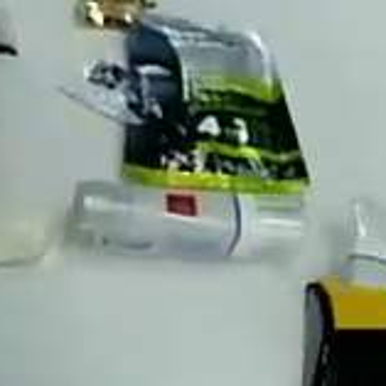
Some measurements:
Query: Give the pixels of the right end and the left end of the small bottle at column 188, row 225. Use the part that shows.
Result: column 303, row 232 and column 73, row 211
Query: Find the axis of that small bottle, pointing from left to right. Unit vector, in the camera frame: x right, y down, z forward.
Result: x=0.96, y=0.11, z=0.25
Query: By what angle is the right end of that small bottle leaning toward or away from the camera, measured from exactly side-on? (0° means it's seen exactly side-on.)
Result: away by 15 degrees
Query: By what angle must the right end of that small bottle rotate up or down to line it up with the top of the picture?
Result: turn it up by 5 degrees
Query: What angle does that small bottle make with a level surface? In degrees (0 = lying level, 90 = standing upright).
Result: 1 degree
